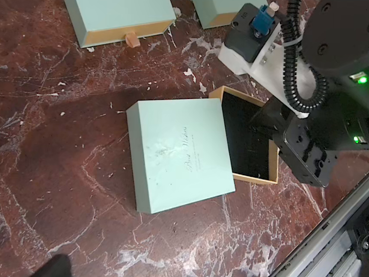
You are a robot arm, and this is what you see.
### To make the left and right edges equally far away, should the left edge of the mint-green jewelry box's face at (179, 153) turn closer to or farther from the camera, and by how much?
turn it 27 degrees farther from the camera

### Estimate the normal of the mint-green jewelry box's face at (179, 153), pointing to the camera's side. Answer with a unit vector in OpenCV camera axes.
[0.46, -0.15, -0.87]

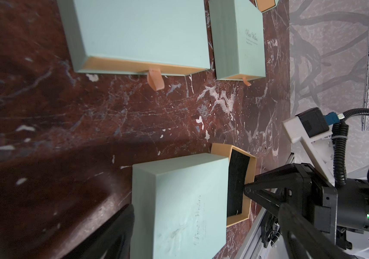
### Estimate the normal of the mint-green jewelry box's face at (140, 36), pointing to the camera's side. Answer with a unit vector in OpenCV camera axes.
[0.66, 0.05, -0.75]

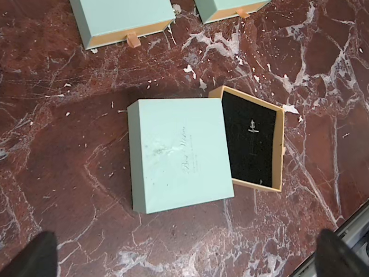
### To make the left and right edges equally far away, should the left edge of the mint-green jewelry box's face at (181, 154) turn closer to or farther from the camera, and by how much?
turn it 26 degrees farther from the camera

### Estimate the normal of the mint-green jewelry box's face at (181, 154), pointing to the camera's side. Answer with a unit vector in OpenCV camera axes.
[0.45, -0.11, -0.89]

